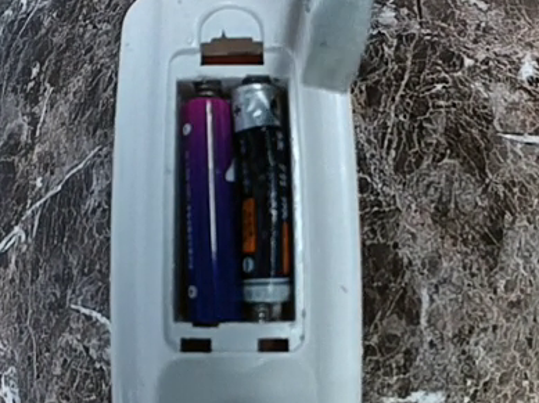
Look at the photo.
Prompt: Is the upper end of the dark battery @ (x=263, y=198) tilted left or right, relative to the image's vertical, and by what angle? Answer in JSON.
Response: {"direction": "left", "degrees": 3}

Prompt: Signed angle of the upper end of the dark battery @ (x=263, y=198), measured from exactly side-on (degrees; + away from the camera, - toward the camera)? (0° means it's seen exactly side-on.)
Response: 10

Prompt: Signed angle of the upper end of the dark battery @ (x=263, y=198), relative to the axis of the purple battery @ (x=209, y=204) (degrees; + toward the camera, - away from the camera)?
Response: 0

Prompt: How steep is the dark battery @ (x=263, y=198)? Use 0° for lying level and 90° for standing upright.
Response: 7°

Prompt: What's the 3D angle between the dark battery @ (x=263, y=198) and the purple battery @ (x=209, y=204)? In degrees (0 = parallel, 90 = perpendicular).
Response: 1°

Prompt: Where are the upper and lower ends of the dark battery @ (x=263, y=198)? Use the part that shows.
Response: (x=255, y=76) and (x=270, y=320)

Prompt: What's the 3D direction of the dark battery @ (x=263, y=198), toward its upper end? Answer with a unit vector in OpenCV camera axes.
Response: (-0.06, -0.99, 0.15)

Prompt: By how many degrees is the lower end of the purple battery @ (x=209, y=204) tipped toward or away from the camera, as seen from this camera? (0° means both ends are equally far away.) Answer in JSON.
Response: {"direction": "toward", "degrees": 10}

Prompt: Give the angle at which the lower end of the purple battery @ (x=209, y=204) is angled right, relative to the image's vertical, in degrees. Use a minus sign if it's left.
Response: 2

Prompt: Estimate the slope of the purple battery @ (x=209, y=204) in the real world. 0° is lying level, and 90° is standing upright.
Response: 6°

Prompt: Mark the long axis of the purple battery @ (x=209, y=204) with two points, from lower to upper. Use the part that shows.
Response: (x=213, y=324) and (x=206, y=83)

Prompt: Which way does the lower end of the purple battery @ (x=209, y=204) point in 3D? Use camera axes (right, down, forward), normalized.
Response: (0.05, 0.99, -0.16)

